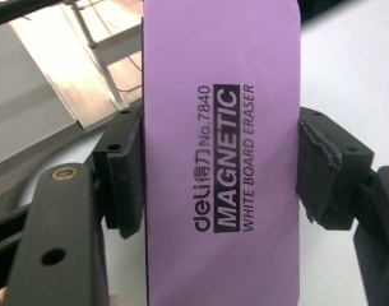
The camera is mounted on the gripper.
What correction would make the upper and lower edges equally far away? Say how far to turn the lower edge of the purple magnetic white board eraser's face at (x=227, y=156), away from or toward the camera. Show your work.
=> Normal (right, down, forward): (0.10, 0.08, -0.99)
Result: Turn it 6° toward the camera
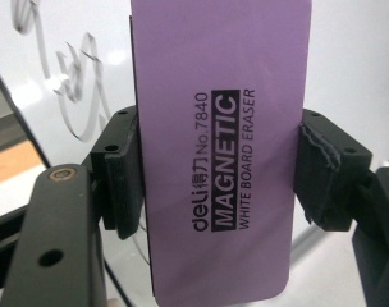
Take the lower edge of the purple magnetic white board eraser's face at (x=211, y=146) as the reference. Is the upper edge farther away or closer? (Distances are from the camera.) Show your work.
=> Normal (right, down, forward): (0.07, 0.20, -0.98)
Result: Closer
